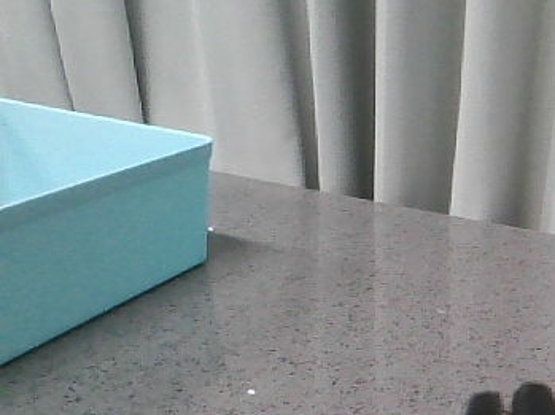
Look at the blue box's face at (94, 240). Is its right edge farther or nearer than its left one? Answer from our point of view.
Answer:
Farther.
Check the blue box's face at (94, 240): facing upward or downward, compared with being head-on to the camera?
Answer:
Down.
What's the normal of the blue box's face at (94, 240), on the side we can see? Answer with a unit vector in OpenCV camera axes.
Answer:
(0.81, 0.25, -0.53)
